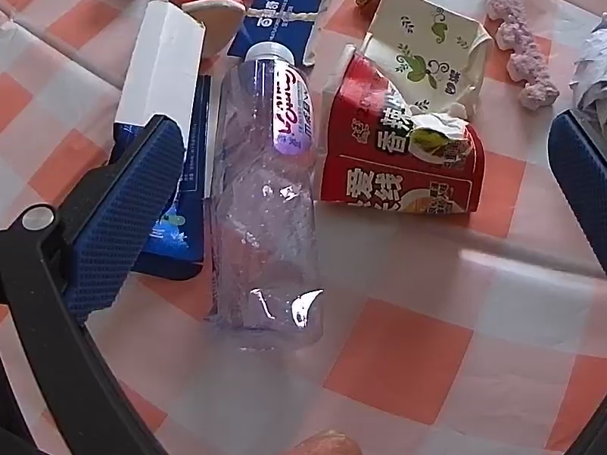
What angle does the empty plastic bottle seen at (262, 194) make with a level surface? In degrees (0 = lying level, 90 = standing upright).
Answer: 2°.
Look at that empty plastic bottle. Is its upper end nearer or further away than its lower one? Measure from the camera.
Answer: Further away.
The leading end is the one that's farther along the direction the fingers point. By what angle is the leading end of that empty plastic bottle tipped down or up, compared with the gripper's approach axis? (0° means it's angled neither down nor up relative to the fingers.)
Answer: 27° up.
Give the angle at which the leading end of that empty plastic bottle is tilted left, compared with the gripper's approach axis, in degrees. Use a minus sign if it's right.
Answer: 9
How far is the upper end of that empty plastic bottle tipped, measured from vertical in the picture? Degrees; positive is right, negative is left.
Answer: -2
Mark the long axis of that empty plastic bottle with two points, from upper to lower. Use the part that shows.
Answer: (261, 44) and (271, 343)
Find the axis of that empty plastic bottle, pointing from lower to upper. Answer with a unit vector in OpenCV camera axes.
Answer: x=-0.06, y=-0.94, z=0.33
